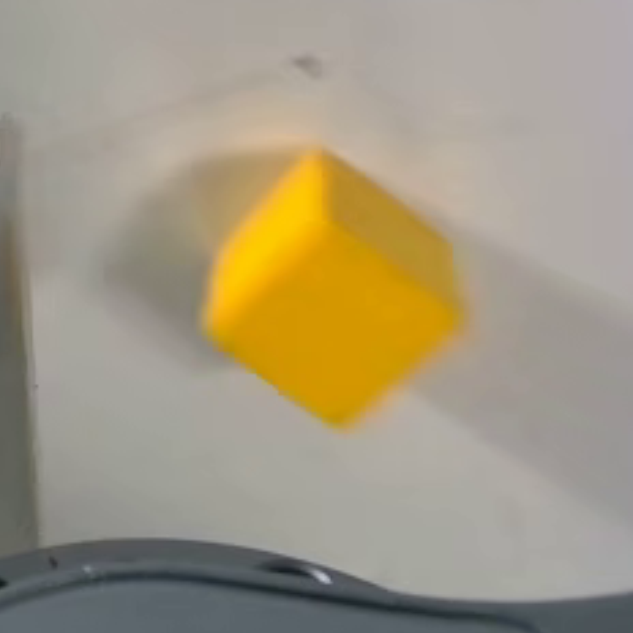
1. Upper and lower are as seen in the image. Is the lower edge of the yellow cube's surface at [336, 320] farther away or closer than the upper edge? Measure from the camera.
Farther away.
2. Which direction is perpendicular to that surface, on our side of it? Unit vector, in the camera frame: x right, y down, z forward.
x=0.00, y=0.49, z=-0.87
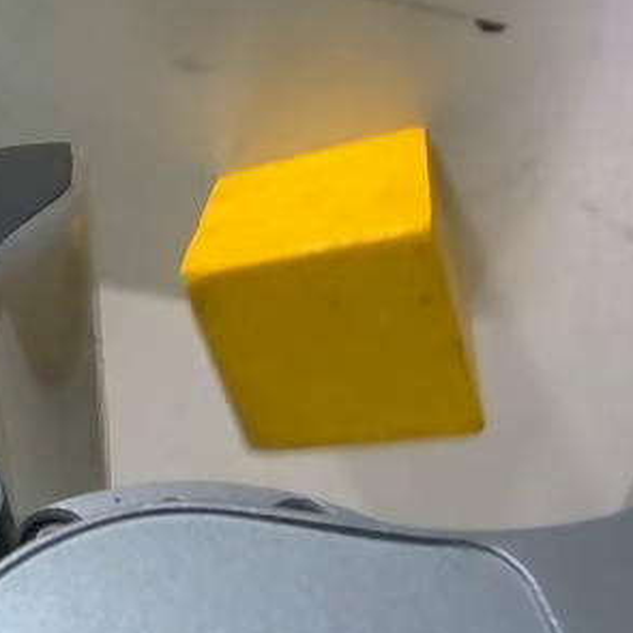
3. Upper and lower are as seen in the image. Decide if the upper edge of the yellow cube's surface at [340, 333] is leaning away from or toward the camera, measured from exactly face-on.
Toward.
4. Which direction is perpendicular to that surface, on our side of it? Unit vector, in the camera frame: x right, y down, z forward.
x=-0.10, y=0.55, z=-0.83
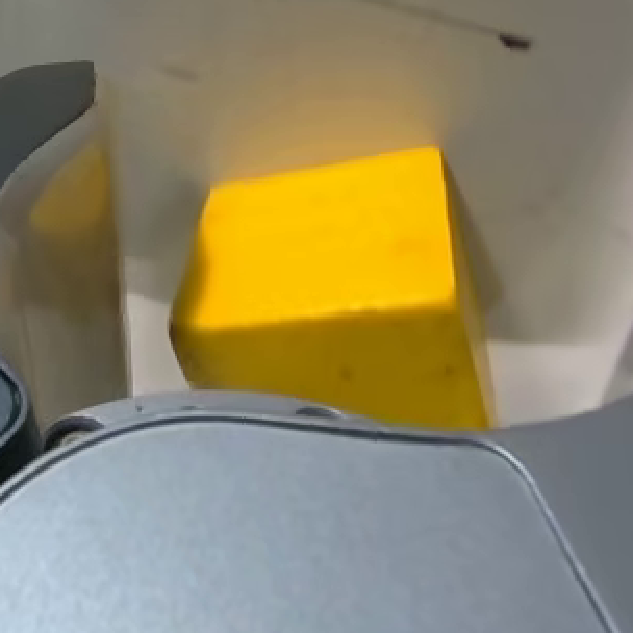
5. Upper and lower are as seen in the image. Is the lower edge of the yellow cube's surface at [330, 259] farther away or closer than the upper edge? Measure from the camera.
Closer.
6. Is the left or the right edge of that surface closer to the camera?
Right.
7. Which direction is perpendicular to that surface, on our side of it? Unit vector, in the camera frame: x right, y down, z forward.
x=-0.22, y=-0.70, z=-0.68
